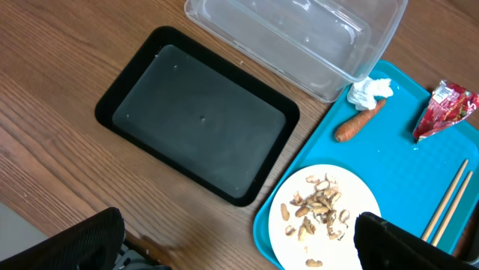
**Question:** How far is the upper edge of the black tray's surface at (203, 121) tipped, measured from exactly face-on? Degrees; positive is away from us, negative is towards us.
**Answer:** 13

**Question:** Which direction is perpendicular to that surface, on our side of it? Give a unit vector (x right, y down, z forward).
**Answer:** x=0.12, y=-0.17, z=-0.98

